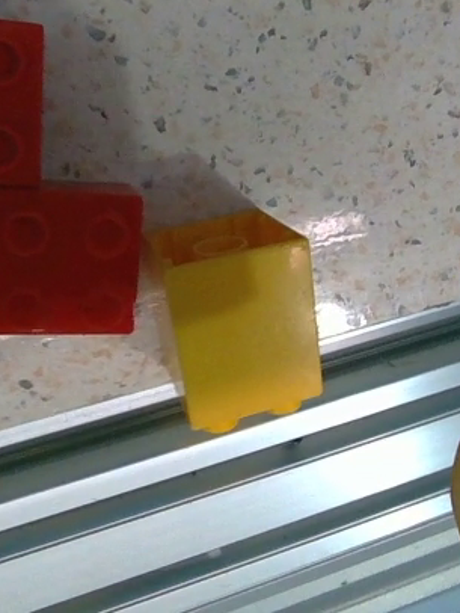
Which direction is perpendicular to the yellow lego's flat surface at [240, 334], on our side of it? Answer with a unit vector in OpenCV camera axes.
[0.25, 0.30, -0.92]
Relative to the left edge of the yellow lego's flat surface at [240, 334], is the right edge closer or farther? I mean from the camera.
farther
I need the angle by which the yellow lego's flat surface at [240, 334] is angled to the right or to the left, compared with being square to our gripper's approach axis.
14° right
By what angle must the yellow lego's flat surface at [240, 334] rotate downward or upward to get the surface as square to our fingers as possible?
turn it 14° down
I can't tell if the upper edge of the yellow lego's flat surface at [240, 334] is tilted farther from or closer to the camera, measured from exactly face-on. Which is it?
closer
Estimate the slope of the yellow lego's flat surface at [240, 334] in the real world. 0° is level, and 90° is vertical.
3°
